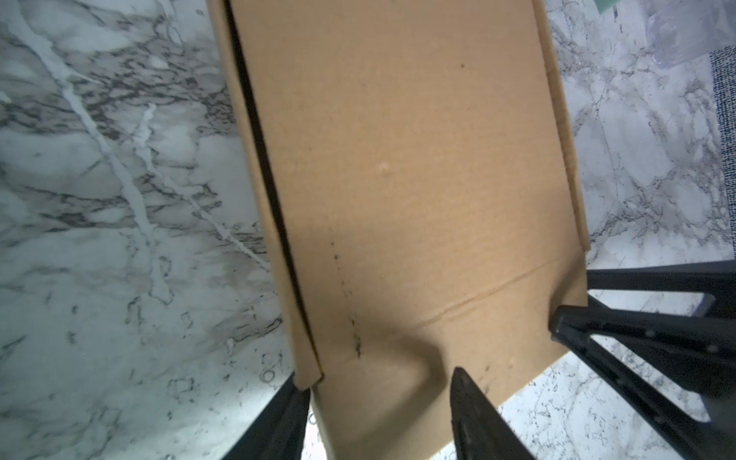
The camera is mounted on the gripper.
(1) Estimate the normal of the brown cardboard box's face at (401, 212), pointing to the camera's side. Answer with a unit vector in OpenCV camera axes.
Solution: x=0.37, y=-0.07, z=-0.93
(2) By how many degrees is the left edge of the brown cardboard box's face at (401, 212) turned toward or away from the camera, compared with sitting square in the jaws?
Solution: Toward by 23°.
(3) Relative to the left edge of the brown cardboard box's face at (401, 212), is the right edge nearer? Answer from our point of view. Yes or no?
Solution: No.
